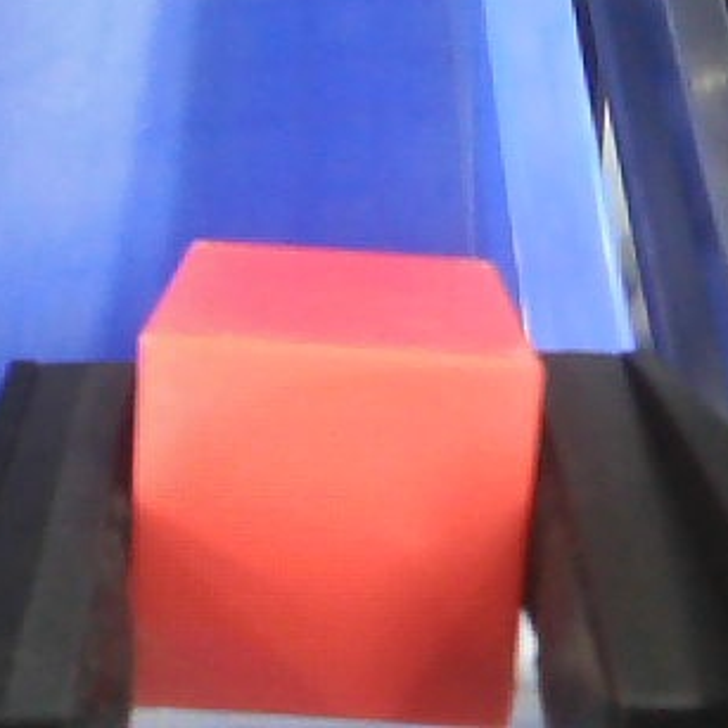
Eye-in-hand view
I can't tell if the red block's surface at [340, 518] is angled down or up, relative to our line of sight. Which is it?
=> down
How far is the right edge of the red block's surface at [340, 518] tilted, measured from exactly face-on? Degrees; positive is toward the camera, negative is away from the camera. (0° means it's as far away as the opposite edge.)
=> -1
